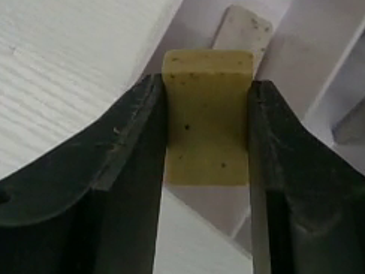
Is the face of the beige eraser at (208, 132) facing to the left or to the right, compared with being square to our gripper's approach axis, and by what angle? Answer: 2 degrees to the left
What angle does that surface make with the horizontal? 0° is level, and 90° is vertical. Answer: 6 degrees
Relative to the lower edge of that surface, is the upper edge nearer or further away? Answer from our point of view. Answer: nearer
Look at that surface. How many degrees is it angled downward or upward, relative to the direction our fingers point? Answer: 35 degrees upward
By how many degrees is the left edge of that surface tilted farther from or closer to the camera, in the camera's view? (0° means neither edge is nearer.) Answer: 4 degrees farther from the camera
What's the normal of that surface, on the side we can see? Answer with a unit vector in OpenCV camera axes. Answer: [-0.10, 0.44, -0.89]
